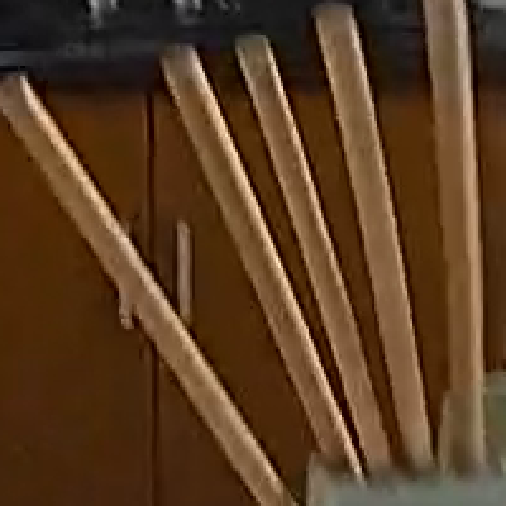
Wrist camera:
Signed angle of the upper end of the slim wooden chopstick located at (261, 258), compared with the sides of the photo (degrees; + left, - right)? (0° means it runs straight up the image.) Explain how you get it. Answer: Ends: upper (173, 47); lower (346, 470)
Result: 22
